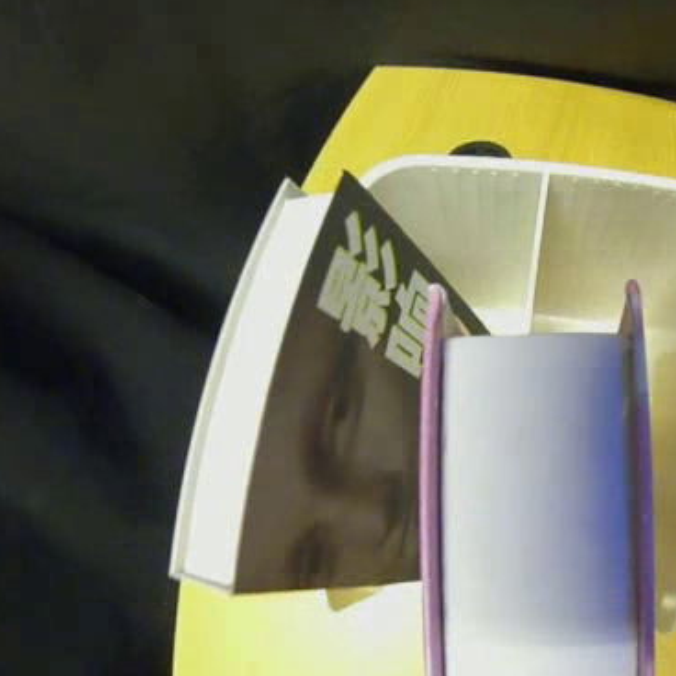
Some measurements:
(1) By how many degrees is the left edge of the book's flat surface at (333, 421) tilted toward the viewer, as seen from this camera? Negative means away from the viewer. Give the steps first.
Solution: Normal (right, down, forward): x=0.83, y=0.03, z=-0.56
Result: 56
